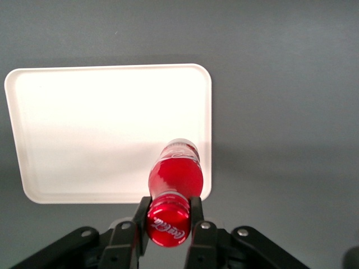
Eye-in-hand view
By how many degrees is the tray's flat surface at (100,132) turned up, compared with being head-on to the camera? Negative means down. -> -11
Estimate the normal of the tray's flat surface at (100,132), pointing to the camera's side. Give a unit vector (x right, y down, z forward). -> [-0.02, 0.19, -0.98]
